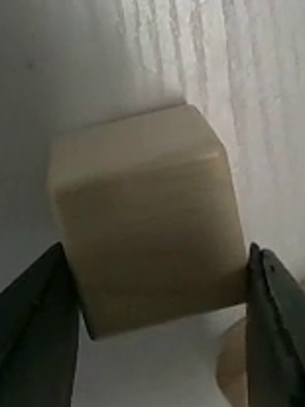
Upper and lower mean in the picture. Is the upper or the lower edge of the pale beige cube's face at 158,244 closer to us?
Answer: upper
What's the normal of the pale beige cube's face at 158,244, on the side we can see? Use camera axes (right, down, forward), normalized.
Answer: x=0.11, y=0.39, z=-0.91
